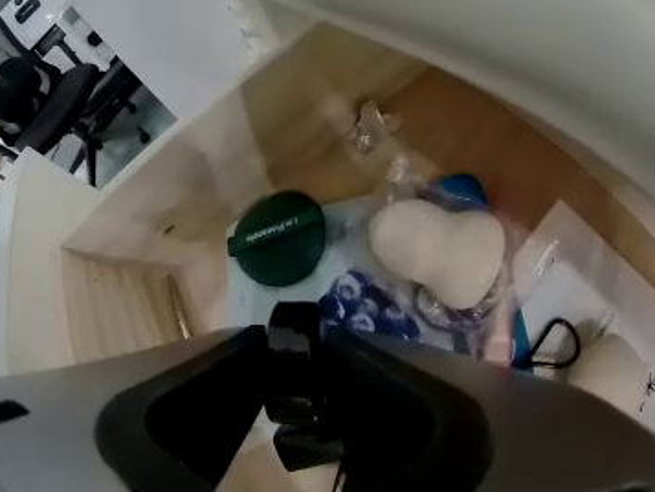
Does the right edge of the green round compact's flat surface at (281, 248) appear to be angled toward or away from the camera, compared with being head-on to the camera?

Toward the camera.

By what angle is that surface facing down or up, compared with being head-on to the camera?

Down by 3 degrees.

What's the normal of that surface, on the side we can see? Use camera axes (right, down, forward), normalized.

[-0.16, 0.05, -0.99]

